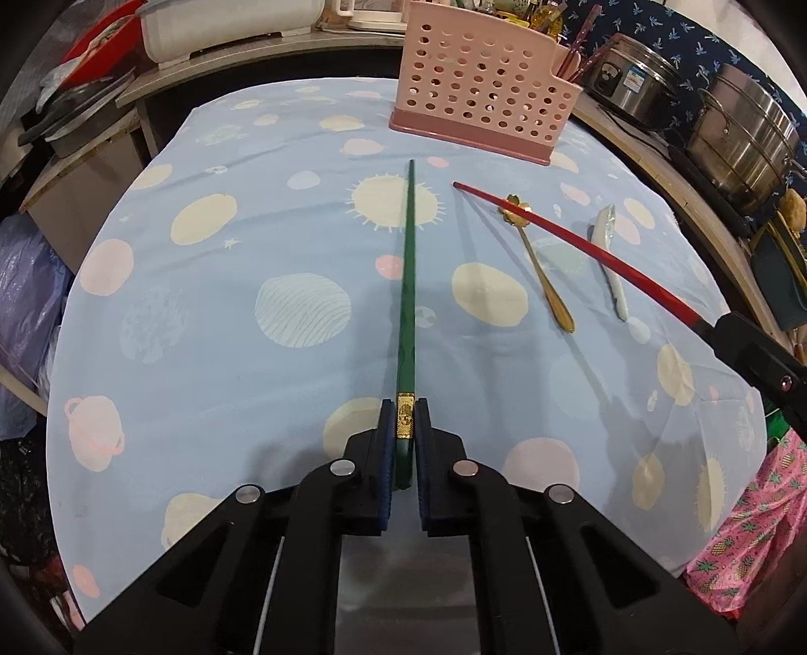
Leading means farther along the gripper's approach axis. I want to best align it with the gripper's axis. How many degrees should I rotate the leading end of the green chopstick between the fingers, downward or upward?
turn it 41° down
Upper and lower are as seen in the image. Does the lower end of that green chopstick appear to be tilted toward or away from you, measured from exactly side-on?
toward
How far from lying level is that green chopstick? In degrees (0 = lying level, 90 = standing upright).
3°
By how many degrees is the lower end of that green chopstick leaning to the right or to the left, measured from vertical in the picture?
1° left
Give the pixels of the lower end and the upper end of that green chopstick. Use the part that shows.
x=403, y=489 and x=411, y=159
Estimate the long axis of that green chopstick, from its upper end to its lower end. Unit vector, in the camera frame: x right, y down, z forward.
(-0.03, 0.83, -0.55)
